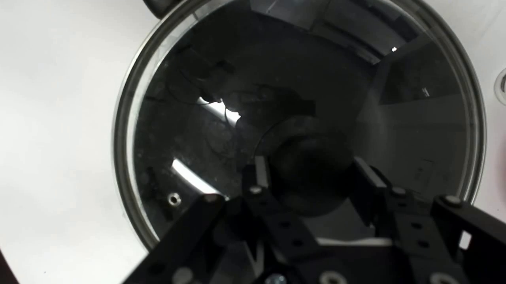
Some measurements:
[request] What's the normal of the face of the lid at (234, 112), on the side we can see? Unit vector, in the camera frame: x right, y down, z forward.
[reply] x=0.04, y=0.08, z=-1.00
